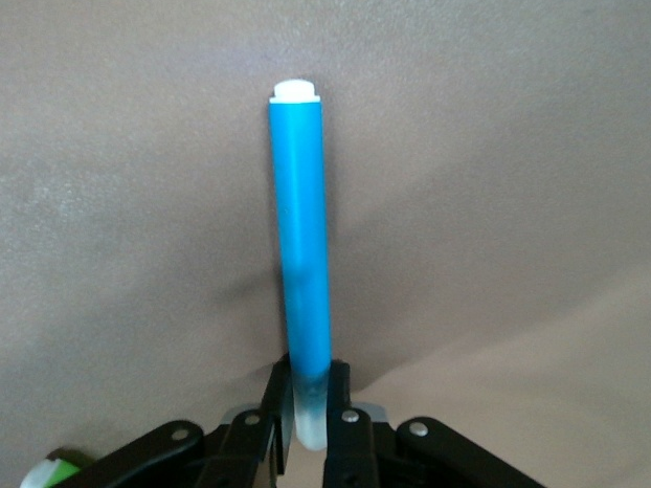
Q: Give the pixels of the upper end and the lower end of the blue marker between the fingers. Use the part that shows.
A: (294, 80) and (314, 450)
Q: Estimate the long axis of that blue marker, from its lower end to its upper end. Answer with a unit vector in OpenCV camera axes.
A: [-0.03, -0.93, -0.36]
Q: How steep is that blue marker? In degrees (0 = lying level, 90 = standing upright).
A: 2 degrees
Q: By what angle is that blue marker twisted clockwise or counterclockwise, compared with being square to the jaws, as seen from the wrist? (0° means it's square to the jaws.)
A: CCW by 1 degree
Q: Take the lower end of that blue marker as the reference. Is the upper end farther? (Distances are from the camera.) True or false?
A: false
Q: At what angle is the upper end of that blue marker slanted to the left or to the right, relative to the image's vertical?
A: left by 3 degrees
